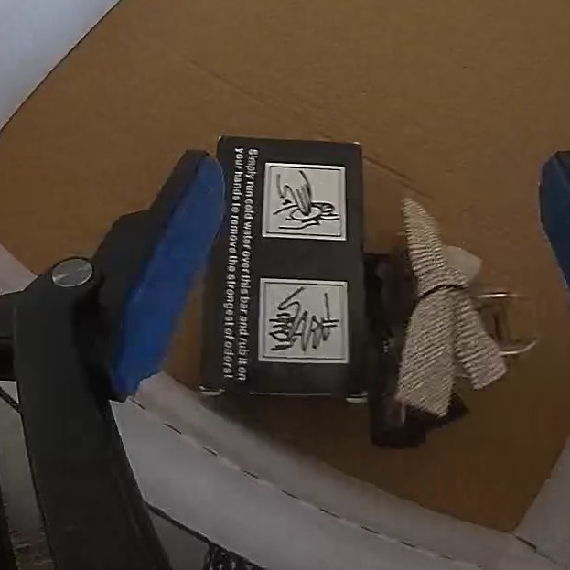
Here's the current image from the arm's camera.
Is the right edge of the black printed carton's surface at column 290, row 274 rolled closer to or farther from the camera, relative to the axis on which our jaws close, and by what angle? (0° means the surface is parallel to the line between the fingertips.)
4° farther
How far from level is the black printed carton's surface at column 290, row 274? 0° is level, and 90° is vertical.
3°
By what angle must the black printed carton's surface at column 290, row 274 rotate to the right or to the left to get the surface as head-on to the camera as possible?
Turn it 3° right
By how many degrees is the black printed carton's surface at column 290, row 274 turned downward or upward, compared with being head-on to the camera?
12° up
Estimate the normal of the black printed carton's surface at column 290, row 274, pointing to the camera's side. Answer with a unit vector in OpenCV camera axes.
x=-0.06, y=-0.19, z=-0.98
